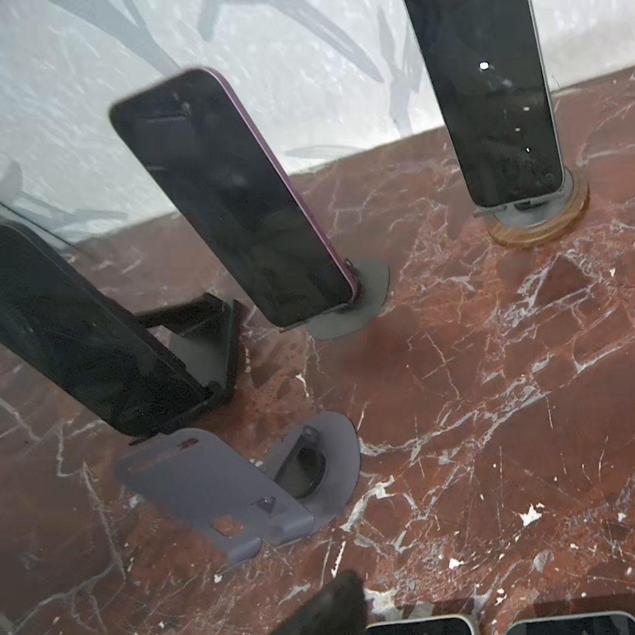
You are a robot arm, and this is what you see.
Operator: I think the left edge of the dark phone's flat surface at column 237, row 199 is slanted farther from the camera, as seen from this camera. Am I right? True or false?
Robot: True
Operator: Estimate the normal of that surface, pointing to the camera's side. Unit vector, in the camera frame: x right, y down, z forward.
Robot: x=-0.34, y=0.45, z=-0.83
